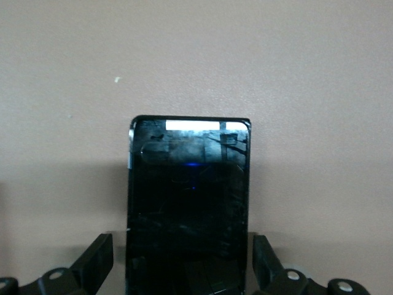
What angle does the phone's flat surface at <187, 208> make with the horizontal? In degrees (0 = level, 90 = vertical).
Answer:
2 deg
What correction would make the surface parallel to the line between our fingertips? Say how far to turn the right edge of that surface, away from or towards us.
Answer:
turn it 2 deg towards us
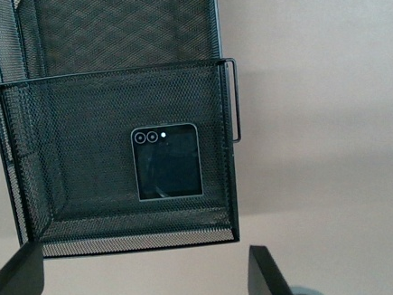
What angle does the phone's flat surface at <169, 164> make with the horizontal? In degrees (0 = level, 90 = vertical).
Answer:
3 deg
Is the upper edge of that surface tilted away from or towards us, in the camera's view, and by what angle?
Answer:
15 deg towards
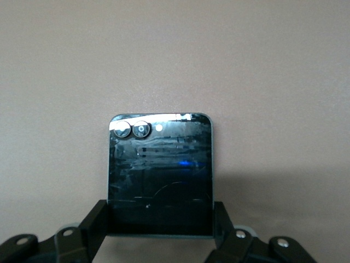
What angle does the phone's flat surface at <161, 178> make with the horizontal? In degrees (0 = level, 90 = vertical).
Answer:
3 deg
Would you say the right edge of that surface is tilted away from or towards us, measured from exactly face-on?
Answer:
towards
